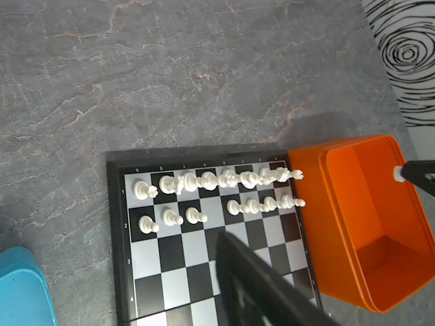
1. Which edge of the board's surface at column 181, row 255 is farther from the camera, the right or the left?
Right
